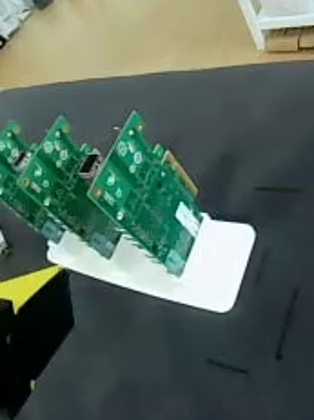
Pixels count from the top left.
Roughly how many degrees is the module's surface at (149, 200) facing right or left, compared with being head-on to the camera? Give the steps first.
Normal (right, down, forward): [0.77, 0.10, -0.63]
Result: 50° right

